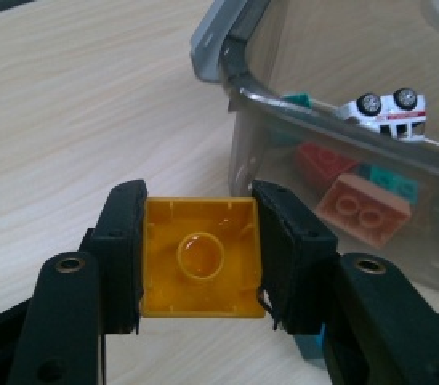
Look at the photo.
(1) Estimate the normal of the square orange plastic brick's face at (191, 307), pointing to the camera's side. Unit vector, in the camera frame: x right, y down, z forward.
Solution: (0.19, -0.39, -0.90)
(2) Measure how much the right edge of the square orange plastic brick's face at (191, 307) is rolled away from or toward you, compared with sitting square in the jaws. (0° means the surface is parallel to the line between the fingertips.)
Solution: 3 deg away from me
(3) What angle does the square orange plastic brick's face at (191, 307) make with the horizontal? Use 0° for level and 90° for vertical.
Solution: 6 deg
